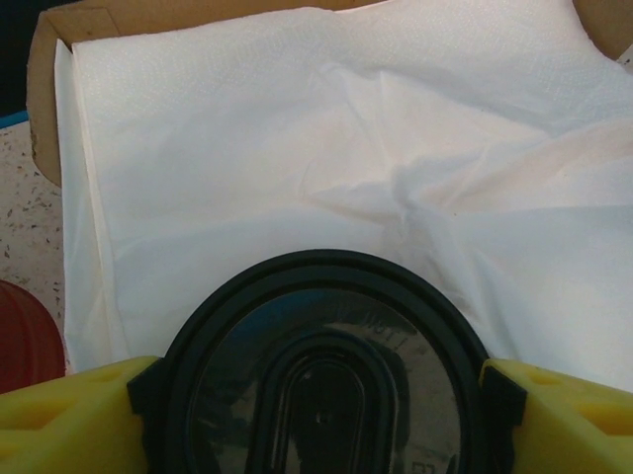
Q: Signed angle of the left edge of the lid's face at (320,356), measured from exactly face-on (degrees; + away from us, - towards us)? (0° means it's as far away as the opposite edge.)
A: 1
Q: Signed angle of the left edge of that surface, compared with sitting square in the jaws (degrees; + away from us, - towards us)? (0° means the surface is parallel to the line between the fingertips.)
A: 1
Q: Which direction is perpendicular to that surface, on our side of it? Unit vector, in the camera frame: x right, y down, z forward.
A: x=-0.03, y=-0.41, z=-0.91
